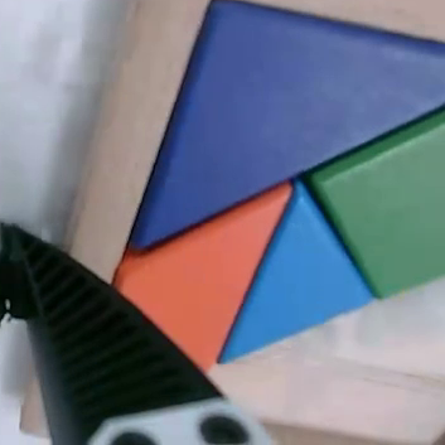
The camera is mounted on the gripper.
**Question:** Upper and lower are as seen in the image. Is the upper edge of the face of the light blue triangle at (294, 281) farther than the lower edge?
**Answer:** No.

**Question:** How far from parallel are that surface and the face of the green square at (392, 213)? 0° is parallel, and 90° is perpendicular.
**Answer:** 0 deg.

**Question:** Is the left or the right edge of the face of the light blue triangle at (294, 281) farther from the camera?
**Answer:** Right.

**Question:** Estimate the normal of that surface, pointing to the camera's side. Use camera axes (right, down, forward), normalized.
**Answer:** (0.20, 0.62, -0.76)

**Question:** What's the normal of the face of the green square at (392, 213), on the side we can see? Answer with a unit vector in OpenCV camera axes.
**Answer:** (0.20, 0.62, -0.76)

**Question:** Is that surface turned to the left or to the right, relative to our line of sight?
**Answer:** Right.

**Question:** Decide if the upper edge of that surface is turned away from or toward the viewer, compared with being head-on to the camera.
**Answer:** Toward.

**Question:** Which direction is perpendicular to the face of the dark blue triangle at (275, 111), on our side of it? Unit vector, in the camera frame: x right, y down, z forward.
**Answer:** (0.21, 0.62, -0.76)

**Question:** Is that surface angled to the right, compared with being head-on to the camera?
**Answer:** Yes.

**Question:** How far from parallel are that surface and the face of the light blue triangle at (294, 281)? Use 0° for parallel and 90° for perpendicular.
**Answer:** 1 deg.

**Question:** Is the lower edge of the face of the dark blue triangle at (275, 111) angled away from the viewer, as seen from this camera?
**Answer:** Yes.

